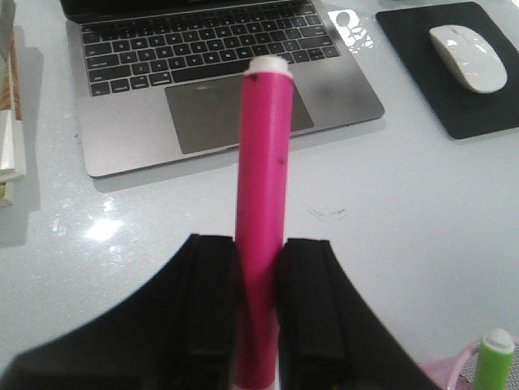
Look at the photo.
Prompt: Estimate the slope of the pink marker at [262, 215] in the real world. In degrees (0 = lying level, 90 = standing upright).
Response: 29°

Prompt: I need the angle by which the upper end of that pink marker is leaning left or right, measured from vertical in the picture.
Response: Right by 2°

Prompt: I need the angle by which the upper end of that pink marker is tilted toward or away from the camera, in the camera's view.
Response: Toward by 7°

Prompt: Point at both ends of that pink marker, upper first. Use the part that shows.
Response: [268, 56] and [255, 389]

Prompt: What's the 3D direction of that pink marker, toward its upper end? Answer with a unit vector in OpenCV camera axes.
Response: x=0.04, y=-1.00, z=-0.06

